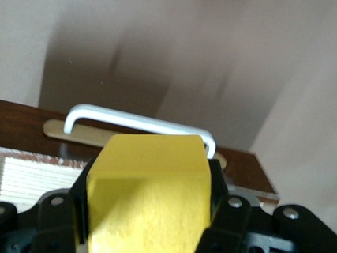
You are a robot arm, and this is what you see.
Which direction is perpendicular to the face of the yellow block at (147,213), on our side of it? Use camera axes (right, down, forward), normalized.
[-0.03, 0.23, -0.97]
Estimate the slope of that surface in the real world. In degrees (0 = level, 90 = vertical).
24 deg
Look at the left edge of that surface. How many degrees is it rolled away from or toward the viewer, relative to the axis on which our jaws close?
Away from the viewer by 1 deg
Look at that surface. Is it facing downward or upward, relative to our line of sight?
Downward
